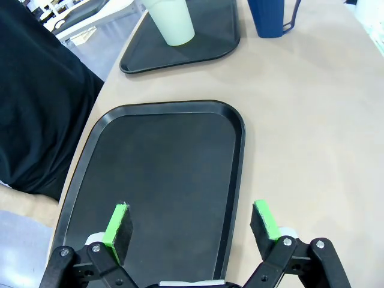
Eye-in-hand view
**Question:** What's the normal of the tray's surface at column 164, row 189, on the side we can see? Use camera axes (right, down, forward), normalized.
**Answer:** [-0.29, -0.49, -0.82]

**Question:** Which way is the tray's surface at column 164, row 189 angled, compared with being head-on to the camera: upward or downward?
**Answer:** up

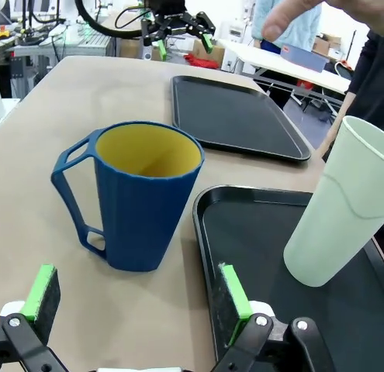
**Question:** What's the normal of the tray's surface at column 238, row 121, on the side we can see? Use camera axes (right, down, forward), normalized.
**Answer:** [0.22, -0.76, -0.61]

